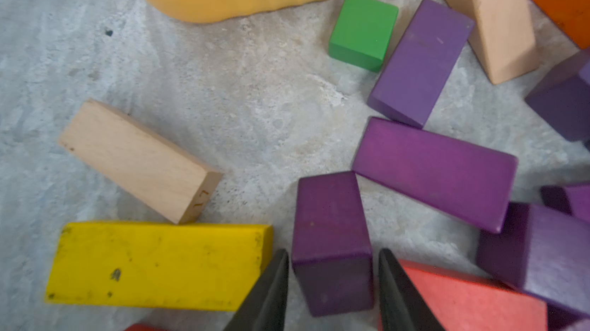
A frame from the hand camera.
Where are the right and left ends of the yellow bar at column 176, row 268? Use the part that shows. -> column 269, row 273 and column 47, row 260
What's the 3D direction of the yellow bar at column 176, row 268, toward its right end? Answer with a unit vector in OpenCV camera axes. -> (0.98, 0.05, -0.20)
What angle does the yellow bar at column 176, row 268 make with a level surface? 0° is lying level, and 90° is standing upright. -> 0°
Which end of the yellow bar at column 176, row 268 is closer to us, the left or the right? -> right
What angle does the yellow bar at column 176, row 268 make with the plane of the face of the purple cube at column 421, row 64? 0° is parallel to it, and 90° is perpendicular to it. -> 1°
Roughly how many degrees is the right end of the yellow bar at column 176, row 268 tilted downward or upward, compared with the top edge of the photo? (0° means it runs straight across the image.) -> down by 3°
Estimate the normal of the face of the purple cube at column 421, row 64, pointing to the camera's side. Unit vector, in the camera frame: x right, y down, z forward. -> (-0.17, -0.05, -0.98)
